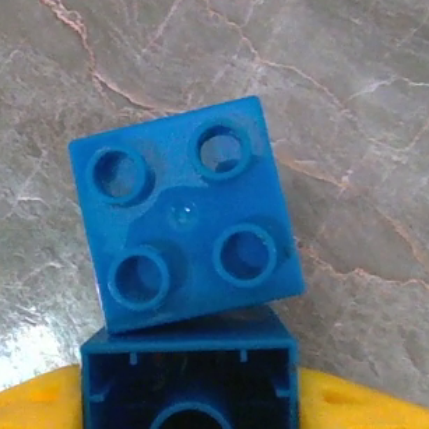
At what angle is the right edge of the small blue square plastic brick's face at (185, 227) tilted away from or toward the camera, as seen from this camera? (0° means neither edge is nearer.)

6° toward the camera

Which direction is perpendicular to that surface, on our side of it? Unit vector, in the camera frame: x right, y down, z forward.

(-0.05, 0.00, -1.00)

